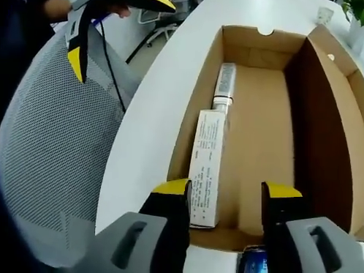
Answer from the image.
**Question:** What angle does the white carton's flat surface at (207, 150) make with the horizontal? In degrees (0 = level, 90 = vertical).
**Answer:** 1 degree

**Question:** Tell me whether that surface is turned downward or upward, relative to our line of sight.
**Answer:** upward

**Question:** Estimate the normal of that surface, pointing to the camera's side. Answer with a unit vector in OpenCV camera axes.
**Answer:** x=-0.25, y=-0.45, z=-0.86

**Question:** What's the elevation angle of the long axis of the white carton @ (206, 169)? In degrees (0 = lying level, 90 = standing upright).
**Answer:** 0 degrees

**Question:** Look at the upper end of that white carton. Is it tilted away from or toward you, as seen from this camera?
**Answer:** away from me

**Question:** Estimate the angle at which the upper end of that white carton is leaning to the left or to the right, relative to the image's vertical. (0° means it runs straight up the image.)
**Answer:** to the right by 4 degrees

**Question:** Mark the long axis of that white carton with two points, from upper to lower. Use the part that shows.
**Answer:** (211, 110) and (202, 228)

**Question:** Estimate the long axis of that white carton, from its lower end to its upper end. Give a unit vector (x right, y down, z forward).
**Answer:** x=0.17, y=-0.90, z=0.40

